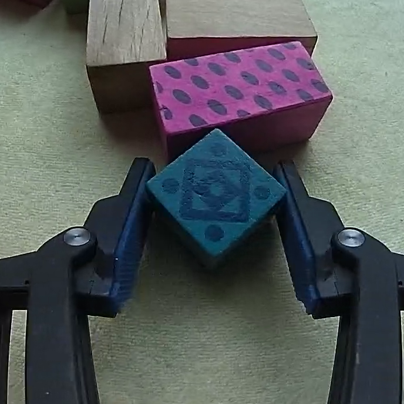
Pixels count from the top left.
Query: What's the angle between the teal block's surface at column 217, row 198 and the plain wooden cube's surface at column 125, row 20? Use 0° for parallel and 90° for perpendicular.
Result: 3 deg
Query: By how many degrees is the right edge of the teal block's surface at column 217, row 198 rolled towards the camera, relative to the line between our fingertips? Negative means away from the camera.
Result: -2
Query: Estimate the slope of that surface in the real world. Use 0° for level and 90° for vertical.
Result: 2 deg
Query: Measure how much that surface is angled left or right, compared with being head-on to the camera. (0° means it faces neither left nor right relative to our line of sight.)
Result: Right by 3 deg
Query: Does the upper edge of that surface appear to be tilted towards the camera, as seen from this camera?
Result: No
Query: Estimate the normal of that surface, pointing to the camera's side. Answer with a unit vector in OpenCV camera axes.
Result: x=0.02, y=-0.30, z=-0.95
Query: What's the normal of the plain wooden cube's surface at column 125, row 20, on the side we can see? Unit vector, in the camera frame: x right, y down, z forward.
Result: x=0.07, y=-0.32, z=-0.95
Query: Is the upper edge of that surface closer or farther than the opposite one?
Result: Farther
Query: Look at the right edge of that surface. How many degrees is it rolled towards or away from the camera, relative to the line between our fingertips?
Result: Away from the camera by 4 deg
